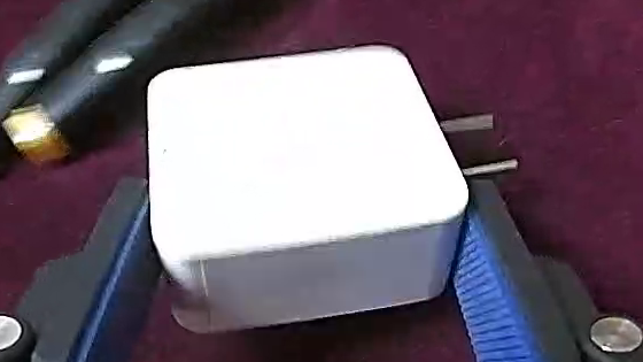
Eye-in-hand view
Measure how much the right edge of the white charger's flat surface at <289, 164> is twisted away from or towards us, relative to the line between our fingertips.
0 degrees
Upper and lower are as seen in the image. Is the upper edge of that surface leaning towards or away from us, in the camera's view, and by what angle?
44 degrees away
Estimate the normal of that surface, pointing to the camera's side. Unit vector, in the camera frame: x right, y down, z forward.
[0.02, -0.68, -0.73]
